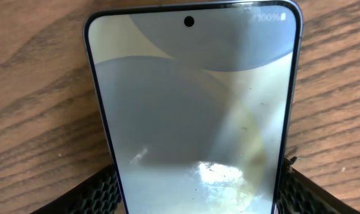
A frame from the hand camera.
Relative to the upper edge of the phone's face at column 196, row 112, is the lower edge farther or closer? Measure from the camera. Farther.
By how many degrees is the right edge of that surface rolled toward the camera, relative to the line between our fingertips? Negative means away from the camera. 1
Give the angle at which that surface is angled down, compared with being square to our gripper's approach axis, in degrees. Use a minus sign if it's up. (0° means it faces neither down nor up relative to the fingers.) -4
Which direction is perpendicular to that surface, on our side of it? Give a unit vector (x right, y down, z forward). x=-0.08, y=0.37, z=-0.92
